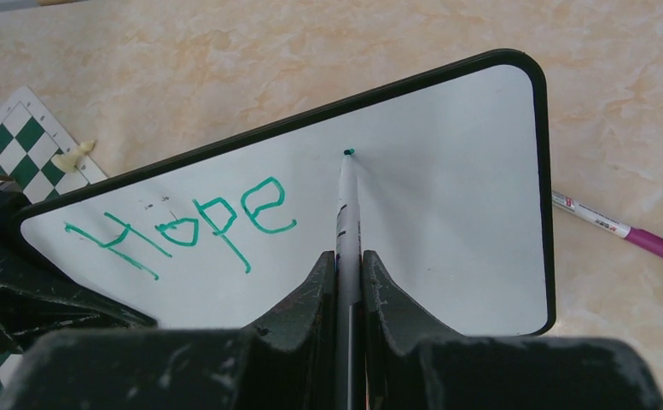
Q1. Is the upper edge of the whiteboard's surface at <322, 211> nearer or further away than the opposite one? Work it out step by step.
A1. Normal (right, down, forward): x=-0.08, y=0.59, z=-0.80
Result: Nearer

